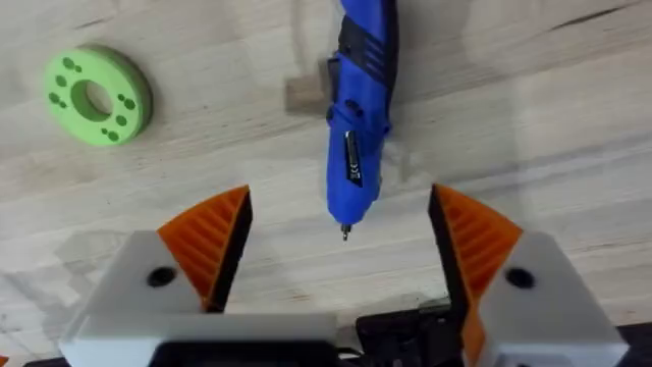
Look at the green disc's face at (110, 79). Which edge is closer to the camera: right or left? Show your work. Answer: Normal (right, down, forward): x=-0.08, y=0.46, z=-0.89
Result: The right edge
